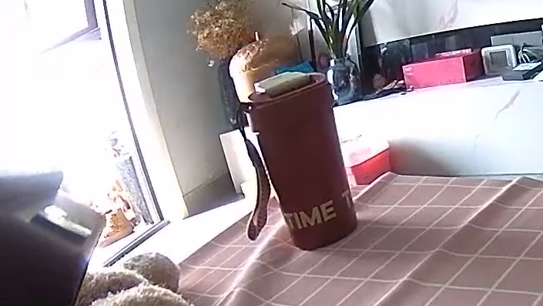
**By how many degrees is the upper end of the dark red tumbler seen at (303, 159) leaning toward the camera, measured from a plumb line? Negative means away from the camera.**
-1

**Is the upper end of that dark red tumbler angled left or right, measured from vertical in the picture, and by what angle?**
16° left

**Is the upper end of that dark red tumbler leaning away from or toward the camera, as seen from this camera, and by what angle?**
11° toward

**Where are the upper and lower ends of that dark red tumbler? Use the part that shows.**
(282, 73) and (329, 245)

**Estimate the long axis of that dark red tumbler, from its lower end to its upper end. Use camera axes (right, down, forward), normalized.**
(-0.32, -0.93, -0.16)

